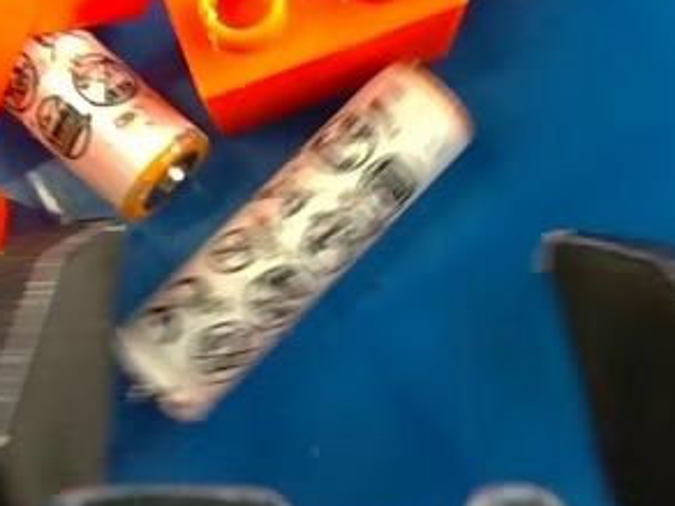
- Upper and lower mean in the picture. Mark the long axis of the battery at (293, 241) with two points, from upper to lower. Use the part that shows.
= (438, 81) and (148, 399)
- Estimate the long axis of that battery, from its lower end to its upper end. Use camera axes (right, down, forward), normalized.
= (0.67, -0.74, 0.09)
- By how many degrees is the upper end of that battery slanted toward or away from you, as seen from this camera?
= away by 4°
